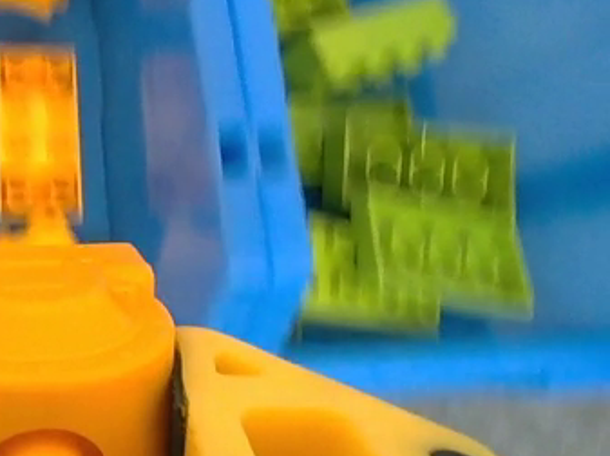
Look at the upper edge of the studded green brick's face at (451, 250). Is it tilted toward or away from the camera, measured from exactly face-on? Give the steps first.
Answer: Normal (right, down, forward): [0.57, -0.23, -0.79]
Result: away
